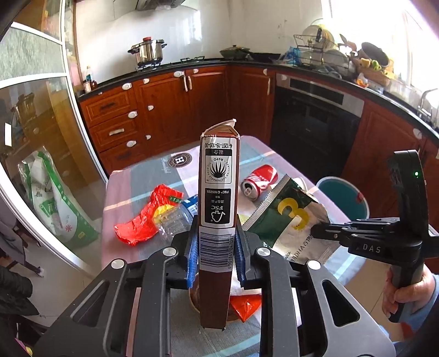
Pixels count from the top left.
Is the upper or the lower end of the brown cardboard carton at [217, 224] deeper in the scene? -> Lower
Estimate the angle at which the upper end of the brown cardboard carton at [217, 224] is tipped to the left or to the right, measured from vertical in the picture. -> 2° right
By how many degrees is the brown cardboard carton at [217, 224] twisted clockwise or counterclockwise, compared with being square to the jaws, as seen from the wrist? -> 1° CW
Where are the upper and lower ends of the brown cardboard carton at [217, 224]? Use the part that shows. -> [220, 118] and [213, 328]
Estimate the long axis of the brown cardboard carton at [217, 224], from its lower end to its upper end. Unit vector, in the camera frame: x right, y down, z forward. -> (0.03, -0.99, -0.14)
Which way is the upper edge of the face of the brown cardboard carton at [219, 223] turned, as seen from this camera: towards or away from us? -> Towards
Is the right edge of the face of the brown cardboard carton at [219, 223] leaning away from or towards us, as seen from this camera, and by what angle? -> 1° towards
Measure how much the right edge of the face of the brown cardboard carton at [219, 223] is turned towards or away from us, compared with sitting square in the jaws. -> 4° towards
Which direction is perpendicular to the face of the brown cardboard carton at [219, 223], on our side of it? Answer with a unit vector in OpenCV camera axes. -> (-0.02, 0.14, -0.99)
